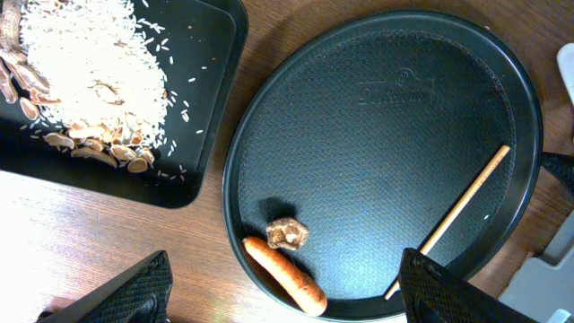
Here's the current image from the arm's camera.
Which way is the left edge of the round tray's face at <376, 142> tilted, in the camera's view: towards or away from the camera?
towards
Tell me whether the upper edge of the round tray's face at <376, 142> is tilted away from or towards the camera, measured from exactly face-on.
towards
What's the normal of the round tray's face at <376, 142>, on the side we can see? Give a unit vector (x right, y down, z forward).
(0.15, 0.32, -0.94)
